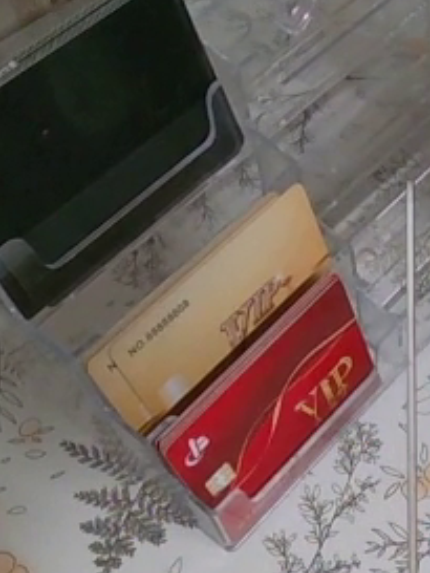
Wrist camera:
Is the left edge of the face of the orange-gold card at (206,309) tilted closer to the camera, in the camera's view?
Yes
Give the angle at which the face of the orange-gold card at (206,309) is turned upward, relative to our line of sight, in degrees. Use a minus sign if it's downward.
-15
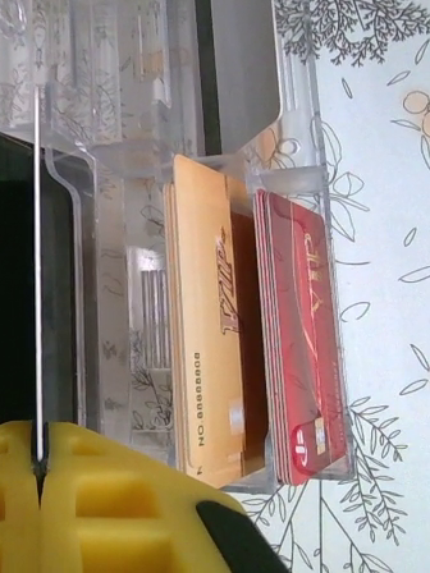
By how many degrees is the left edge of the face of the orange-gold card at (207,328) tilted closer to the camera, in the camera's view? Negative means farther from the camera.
59
